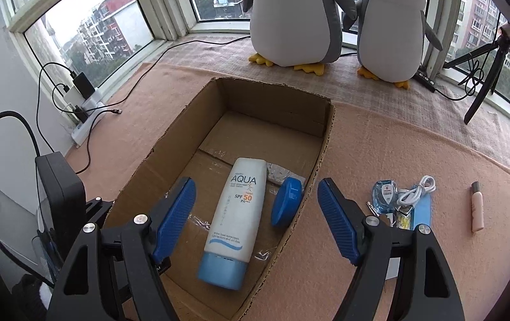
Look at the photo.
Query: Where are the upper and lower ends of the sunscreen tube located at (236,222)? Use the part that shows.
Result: (252,156) and (220,287)
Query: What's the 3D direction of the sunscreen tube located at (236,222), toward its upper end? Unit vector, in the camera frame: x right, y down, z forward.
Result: x=0.19, y=-0.83, z=0.53
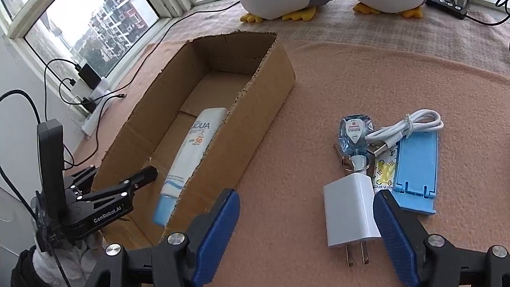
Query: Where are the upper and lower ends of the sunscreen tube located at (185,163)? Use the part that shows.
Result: (218,104) and (156,224)
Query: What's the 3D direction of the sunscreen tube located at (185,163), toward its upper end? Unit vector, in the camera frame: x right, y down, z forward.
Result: x=0.36, y=-0.81, z=0.46
